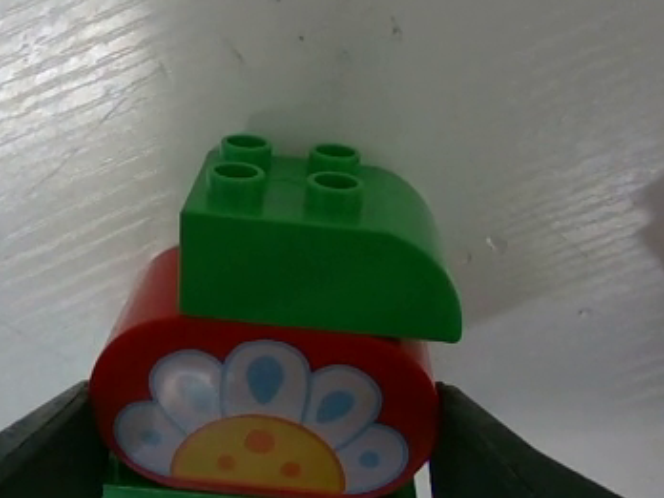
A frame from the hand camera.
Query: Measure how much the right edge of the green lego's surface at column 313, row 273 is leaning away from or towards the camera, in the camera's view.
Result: 1 degree towards the camera
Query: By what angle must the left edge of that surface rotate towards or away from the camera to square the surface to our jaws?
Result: Turn it 2 degrees towards the camera
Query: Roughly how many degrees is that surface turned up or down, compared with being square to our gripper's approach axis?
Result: 23 degrees up
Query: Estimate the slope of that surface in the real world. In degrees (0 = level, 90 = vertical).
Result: 2 degrees
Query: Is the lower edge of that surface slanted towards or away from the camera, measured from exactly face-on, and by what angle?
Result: 24 degrees away from the camera
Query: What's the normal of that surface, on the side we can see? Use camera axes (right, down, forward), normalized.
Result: (0.01, 0.38, -0.93)
